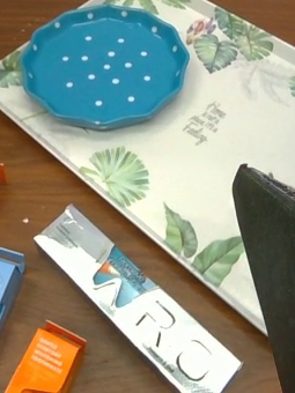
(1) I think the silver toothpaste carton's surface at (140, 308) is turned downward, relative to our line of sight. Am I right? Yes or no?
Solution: No.
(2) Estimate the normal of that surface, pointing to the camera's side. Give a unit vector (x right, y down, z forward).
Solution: x=0.06, y=-0.46, z=-0.89
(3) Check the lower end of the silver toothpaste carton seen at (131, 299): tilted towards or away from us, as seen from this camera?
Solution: Towards.
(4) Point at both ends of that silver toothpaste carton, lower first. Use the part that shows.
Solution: (221, 392) and (53, 218)
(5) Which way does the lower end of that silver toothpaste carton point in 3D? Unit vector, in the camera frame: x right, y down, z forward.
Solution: x=0.72, y=0.63, z=-0.28
